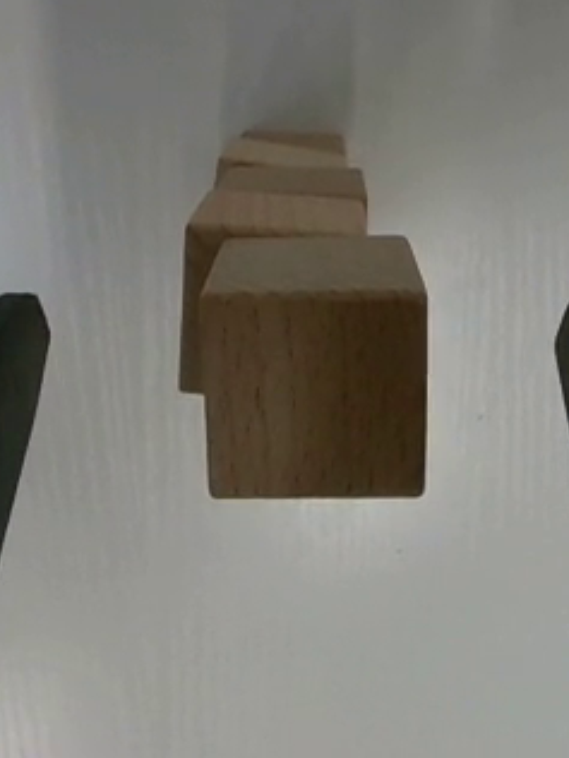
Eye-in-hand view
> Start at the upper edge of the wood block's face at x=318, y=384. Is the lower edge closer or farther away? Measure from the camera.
farther away
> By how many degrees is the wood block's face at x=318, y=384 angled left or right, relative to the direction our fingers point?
1 deg right
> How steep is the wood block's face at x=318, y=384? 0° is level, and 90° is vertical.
4 deg
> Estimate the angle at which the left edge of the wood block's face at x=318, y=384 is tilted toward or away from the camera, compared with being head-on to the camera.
2 deg toward the camera
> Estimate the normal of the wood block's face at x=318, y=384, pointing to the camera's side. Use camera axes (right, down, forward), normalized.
[0.00, 0.34, -0.94]
